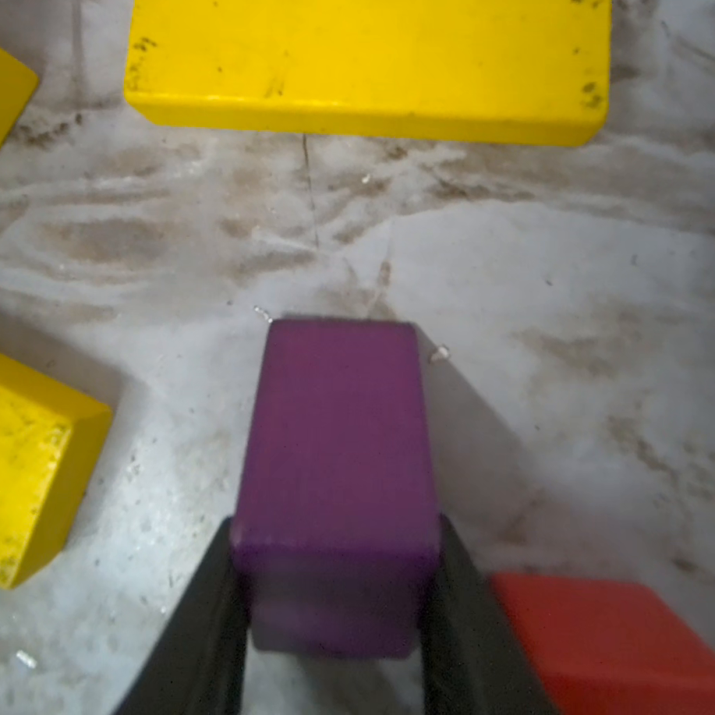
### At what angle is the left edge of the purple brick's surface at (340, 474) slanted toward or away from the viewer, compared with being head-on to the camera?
2° toward

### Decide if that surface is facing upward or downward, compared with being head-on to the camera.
Up

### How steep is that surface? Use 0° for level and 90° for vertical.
41°

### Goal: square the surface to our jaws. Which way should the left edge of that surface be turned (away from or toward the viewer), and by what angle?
Turn it 1° away from the viewer

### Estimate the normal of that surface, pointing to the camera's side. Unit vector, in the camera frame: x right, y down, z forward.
(0.05, -0.60, -0.80)

